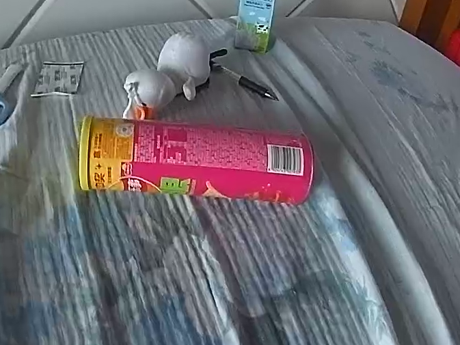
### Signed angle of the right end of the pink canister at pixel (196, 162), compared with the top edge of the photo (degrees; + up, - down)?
-6

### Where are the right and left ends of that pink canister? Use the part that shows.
(314, 176) and (76, 153)

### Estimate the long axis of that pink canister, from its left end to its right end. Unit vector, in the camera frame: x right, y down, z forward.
x=0.97, y=0.09, z=0.21

